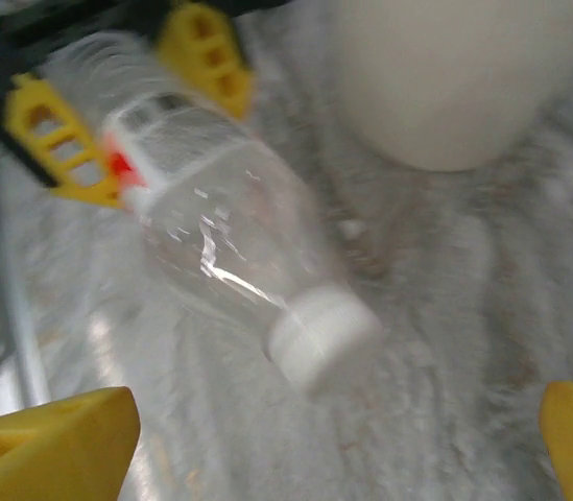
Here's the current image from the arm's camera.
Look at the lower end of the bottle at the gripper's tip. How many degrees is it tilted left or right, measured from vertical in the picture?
38 deg right
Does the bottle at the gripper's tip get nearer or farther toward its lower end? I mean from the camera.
nearer
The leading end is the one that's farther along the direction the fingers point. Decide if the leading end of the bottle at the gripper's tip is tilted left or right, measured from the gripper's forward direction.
left
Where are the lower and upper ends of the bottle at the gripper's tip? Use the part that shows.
(352, 379) and (83, 36)
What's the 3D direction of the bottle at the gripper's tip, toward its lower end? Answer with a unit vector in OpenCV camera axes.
x=0.58, y=0.71, z=-0.38
